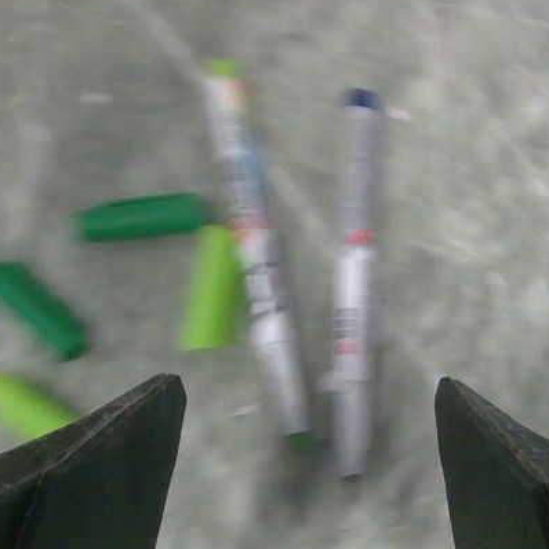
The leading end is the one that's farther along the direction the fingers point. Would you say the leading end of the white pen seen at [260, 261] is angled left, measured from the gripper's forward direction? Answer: Yep
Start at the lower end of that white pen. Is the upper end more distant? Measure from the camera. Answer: Yep
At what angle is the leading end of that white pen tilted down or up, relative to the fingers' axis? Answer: Up by 32°
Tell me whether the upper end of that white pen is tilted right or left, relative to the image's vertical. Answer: Left
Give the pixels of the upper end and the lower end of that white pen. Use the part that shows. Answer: [218, 60] and [299, 448]
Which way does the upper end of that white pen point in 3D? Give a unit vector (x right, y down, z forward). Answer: x=-0.20, y=-0.96, z=0.22
